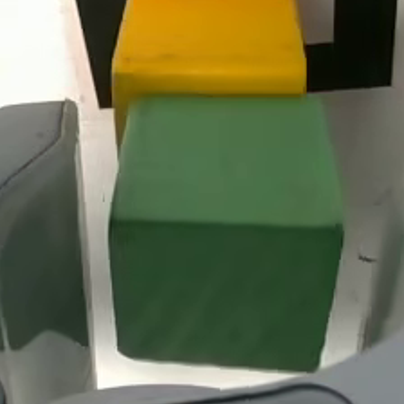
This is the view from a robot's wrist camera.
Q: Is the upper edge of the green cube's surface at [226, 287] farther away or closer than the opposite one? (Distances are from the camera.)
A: closer
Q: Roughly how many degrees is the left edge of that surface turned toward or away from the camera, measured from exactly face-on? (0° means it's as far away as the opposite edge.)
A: 4° away from the camera
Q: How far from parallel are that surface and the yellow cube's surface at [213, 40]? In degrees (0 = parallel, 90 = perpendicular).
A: 79°
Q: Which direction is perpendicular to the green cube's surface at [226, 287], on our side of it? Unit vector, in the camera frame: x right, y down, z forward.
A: (-0.07, 0.53, -0.85)
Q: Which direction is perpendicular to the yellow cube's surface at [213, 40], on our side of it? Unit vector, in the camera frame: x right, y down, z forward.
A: (0.00, -0.74, -0.68)
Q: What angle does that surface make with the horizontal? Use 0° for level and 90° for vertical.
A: 88°
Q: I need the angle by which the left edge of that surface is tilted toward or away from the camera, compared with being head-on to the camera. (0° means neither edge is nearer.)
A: 1° away from the camera
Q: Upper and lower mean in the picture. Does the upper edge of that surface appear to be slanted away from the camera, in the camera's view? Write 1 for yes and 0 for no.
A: 1
